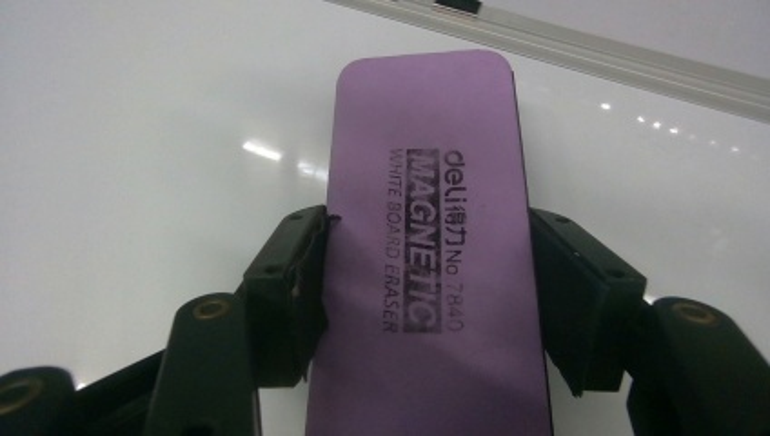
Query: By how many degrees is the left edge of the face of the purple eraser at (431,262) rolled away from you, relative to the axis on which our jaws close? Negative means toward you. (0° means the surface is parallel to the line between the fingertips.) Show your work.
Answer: Normal (right, down, forward): x=-0.12, y=-0.30, z=-0.95
Line between the fingertips: x=1.00, y=0.01, z=0.01
Result: 7
